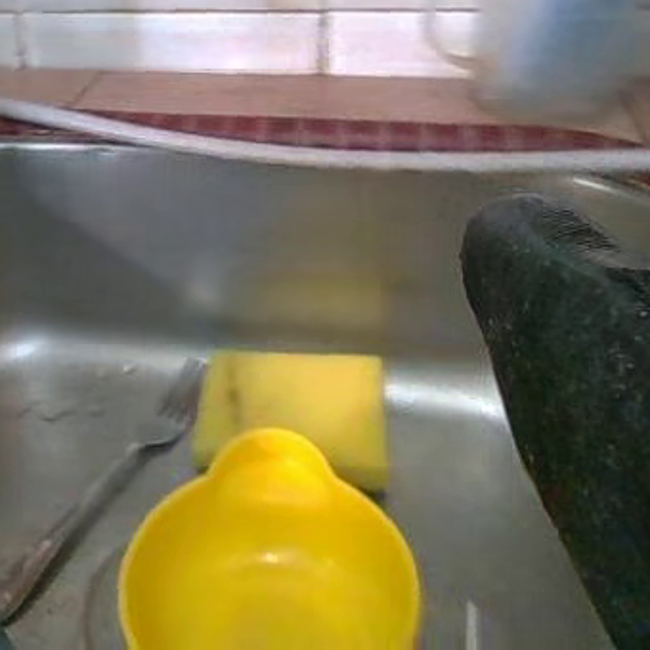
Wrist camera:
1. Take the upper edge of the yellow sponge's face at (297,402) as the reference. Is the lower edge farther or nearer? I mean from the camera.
Nearer
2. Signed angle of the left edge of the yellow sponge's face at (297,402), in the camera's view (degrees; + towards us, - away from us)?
-5
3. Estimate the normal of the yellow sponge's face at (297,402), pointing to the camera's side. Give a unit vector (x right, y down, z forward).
(-0.06, -0.61, -0.79)
